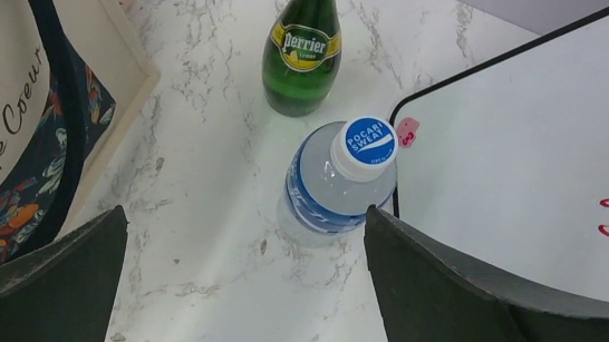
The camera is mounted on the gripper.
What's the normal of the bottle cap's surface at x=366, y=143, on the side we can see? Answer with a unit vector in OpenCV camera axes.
[0.12, -0.25, -0.96]
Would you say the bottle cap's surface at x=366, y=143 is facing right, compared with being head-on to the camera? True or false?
True
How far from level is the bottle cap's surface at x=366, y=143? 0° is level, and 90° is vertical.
1 degree
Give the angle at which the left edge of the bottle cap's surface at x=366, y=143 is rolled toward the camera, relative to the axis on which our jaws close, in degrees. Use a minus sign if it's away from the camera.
0
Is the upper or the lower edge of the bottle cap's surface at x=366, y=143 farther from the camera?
The upper edge
